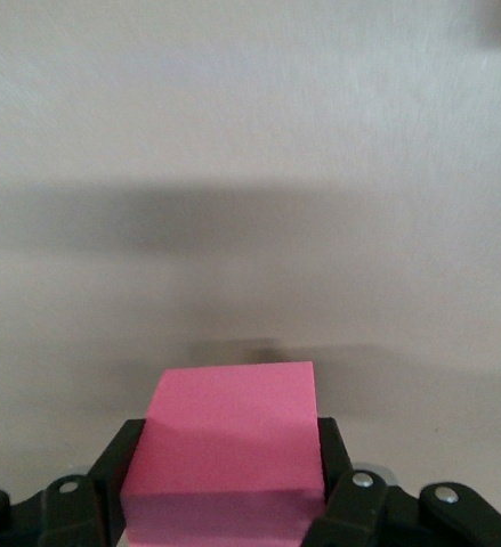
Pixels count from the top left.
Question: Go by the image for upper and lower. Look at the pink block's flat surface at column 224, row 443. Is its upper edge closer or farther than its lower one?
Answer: Farther.

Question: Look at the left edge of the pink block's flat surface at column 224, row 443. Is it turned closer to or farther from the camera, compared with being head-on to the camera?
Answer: Farther from the camera.

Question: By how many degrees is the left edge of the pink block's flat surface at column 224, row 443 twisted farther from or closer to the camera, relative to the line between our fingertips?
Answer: 6 degrees farther from the camera.

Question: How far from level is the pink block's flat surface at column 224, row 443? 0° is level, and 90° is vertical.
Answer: 82 degrees.

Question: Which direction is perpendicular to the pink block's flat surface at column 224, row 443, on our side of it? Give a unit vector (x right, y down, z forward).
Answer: (-0.12, -0.91, -0.39)

